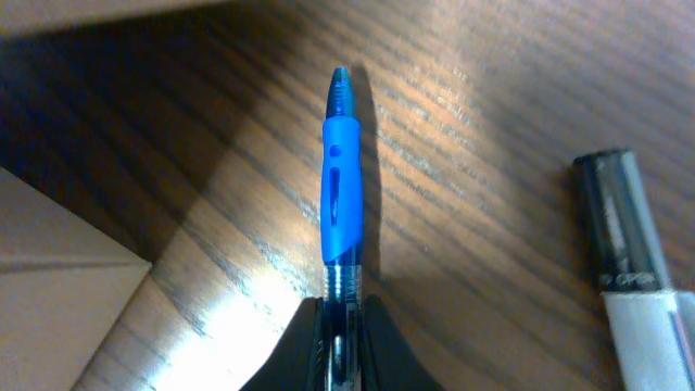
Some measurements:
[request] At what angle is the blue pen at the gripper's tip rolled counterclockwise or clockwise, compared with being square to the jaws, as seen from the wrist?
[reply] 1 degree counterclockwise
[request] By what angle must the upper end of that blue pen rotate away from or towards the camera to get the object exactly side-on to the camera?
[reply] turn it 8 degrees towards the camera
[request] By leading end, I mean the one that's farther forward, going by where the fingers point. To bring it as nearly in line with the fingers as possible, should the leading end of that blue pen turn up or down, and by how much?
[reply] turn it 54 degrees down
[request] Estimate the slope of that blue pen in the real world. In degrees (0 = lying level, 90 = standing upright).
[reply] 2 degrees
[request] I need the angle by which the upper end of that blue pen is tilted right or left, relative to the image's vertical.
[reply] 0 degrees
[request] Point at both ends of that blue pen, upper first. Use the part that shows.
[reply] 341,67 and 342,390
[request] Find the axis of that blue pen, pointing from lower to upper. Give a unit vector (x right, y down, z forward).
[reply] x=-0.01, y=-0.98, z=0.20
